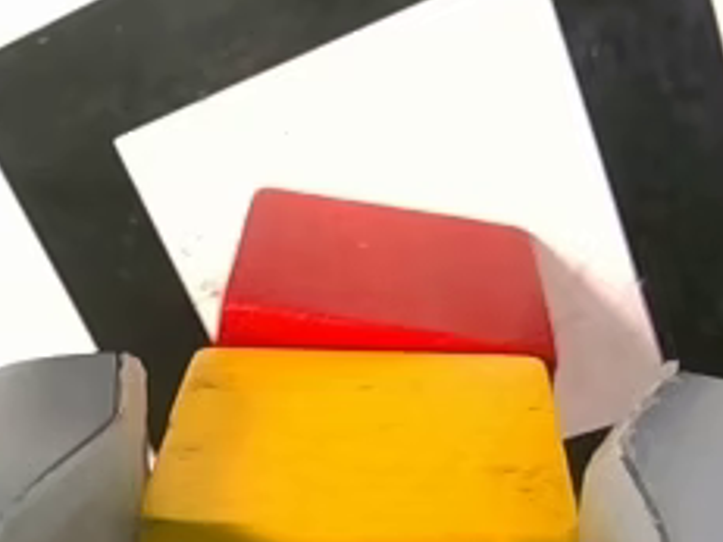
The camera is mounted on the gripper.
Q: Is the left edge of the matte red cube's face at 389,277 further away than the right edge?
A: No
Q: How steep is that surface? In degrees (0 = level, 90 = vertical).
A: 90 degrees
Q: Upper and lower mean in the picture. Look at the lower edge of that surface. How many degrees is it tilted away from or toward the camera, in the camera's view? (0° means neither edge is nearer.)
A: 67 degrees toward
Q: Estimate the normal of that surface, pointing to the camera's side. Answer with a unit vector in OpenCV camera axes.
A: x=0.18, y=-0.90, z=-0.39
